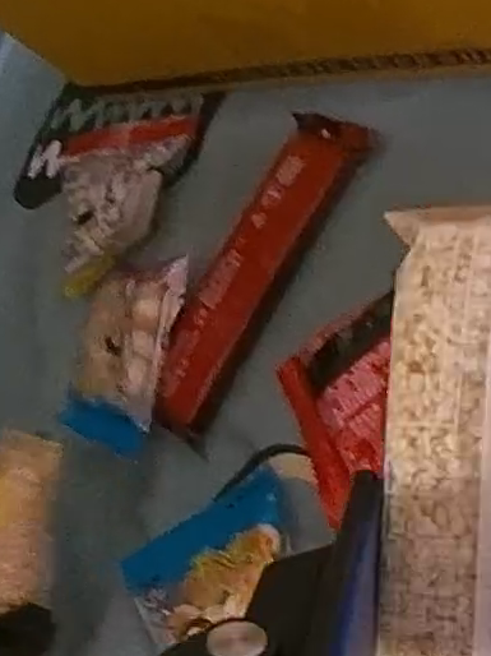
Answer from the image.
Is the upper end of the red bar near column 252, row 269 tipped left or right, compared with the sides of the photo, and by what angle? 29° right.
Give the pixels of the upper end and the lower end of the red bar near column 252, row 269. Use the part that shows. column 342, row 111 and column 168, row 430
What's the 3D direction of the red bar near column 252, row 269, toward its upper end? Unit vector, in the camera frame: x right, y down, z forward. x=0.47, y=-0.88, z=0.00
